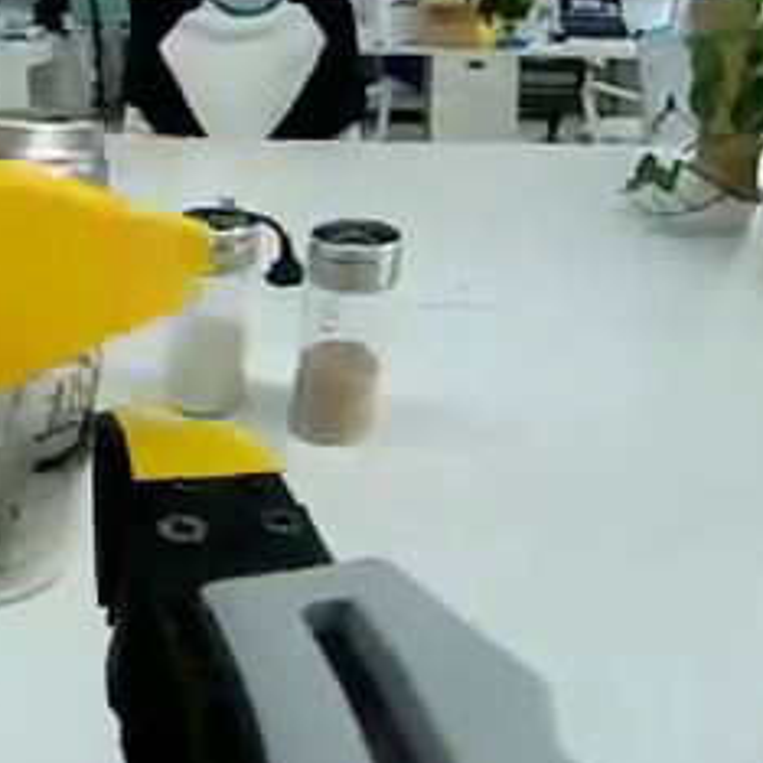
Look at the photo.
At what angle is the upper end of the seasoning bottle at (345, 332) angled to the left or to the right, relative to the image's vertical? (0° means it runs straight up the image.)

5° to the right

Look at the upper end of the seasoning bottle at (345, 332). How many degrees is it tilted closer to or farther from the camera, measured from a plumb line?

0°

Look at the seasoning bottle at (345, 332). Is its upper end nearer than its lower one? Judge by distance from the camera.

Yes

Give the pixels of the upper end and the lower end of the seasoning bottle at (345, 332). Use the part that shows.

(352, 220) and (331, 443)

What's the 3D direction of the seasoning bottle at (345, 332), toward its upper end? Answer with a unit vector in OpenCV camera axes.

x=0.09, y=-0.85, z=-0.51

